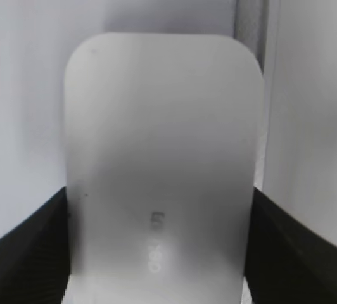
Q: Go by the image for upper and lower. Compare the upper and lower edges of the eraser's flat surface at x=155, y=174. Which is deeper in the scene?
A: Lower.
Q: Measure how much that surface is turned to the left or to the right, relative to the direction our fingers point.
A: Left by 2 degrees.
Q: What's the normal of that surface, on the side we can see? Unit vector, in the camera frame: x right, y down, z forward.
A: (0.02, 0.22, -0.97)
